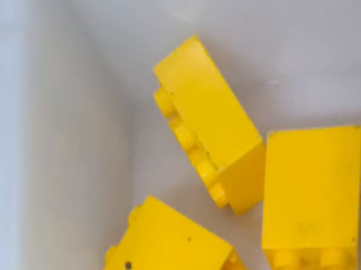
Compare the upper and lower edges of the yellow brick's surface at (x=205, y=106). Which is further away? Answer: Upper.
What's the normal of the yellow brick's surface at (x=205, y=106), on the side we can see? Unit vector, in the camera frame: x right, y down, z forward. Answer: (-0.31, -0.50, -0.81)
